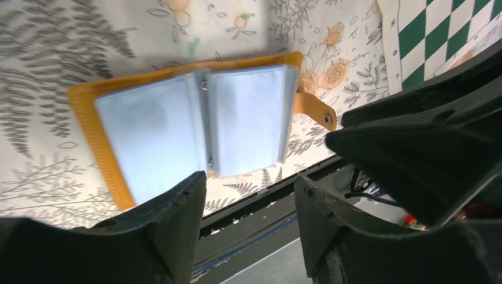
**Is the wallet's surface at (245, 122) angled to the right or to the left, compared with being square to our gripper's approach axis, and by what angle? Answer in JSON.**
{"direction": "right", "degrees": 26}

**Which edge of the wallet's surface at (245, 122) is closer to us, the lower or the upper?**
The upper edge.

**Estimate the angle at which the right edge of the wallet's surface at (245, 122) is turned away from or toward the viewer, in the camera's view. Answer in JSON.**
{"direction": "away", "degrees": 27}

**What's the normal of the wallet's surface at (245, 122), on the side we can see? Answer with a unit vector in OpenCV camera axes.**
x=0.42, y=0.53, z=-0.74

